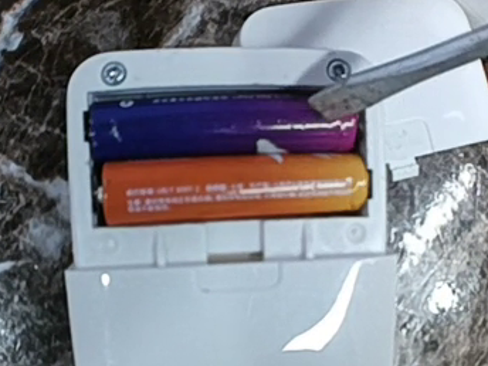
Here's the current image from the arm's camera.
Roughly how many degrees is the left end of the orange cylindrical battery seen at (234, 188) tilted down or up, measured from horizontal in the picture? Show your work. Ends: left (101, 195); right (368, 184)
Result: 2° down
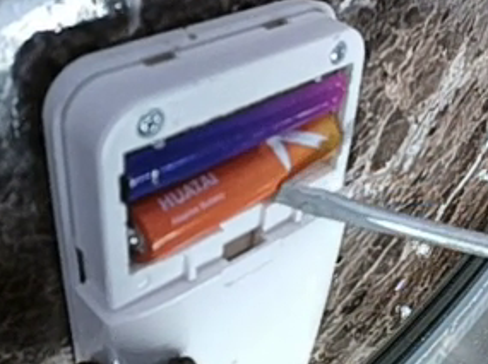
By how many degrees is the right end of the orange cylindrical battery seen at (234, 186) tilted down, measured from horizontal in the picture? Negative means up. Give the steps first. Ends: right (341, 126); left (125, 243)
Result: -29
